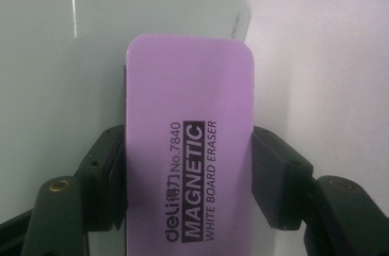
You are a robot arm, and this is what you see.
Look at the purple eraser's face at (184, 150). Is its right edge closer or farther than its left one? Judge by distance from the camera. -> farther
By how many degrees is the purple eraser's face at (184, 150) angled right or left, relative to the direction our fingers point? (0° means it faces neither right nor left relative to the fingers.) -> right by 7 degrees
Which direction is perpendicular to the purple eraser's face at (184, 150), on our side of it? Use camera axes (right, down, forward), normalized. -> (0.26, -0.02, -0.97)
